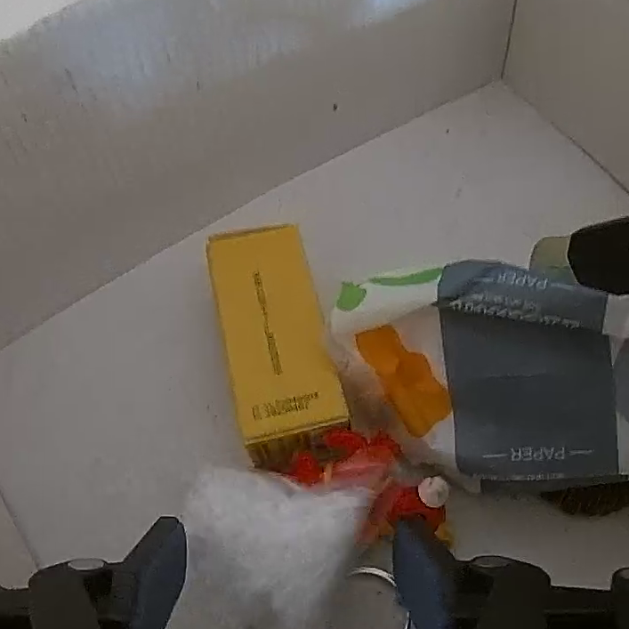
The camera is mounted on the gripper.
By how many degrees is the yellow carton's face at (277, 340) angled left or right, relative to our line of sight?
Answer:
7 degrees left
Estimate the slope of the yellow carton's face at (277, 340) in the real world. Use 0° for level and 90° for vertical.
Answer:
0 degrees
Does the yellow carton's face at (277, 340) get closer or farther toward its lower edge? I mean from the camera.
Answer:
Closer
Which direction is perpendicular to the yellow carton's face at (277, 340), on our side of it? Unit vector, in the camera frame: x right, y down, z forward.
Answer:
[-0.06, -0.51, -0.86]
